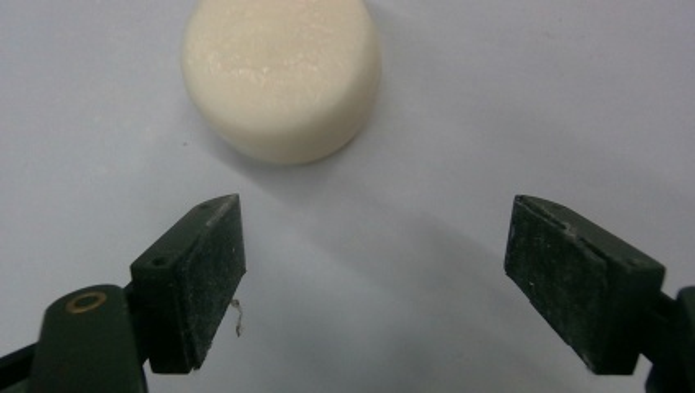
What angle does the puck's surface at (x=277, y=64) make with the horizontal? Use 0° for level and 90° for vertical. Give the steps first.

Normal (right, down, forward): [-0.06, -0.14, -0.99]
Up: [-0.08, -0.16, -0.98]
Result: 1 deg

